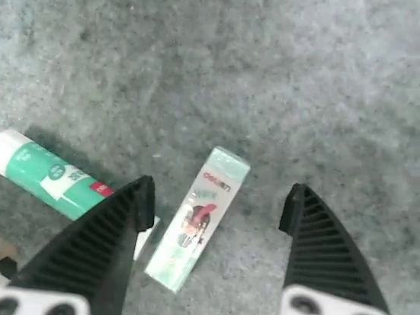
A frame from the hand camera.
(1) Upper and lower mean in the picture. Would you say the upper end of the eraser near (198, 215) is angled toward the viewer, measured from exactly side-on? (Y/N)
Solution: Y
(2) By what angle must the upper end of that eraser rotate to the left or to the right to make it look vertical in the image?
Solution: Turn it left by 30 degrees
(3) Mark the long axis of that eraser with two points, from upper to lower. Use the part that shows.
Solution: (234, 154) and (160, 283)
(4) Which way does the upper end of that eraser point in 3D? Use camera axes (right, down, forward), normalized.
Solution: [0.49, -0.86, -0.16]
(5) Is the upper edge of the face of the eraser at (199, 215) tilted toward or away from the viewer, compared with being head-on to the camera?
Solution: Toward
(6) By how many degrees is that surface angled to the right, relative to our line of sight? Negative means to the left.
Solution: -8
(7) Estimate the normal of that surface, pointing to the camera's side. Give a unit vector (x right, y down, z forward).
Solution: [-0.11, 0.12, -0.99]
